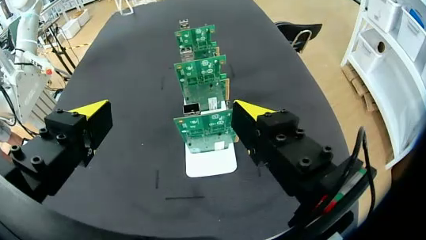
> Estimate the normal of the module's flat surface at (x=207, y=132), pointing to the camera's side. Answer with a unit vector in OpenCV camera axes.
[0.14, 0.88, -0.46]
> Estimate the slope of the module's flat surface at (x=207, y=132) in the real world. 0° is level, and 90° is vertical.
90°.
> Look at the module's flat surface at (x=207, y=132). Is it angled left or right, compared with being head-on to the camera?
Right.
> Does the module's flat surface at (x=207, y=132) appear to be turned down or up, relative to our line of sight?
Down.
